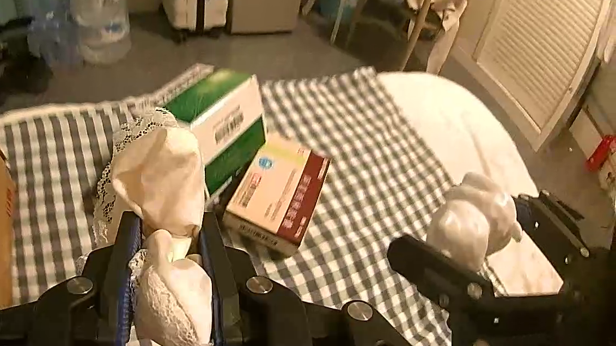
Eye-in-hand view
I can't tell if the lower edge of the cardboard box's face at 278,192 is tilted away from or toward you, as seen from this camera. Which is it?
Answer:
toward
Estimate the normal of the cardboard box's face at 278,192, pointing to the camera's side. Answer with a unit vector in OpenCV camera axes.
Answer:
x=0.30, y=-0.56, z=-0.77
